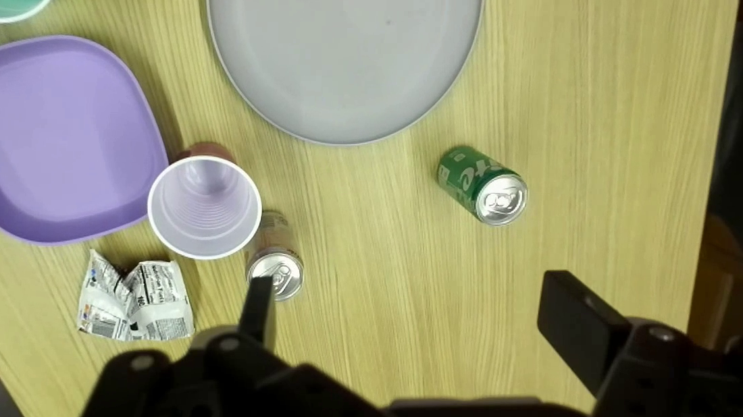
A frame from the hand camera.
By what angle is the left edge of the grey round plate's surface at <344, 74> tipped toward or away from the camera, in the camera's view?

13 degrees toward

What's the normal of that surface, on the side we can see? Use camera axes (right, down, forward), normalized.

x=0.28, y=0.34, z=-0.90

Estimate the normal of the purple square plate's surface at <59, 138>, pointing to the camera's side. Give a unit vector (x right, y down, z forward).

x=0.28, y=0.35, z=-0.89

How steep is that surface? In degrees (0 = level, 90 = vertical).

0 degrees

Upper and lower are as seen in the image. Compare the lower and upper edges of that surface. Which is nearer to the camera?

upper

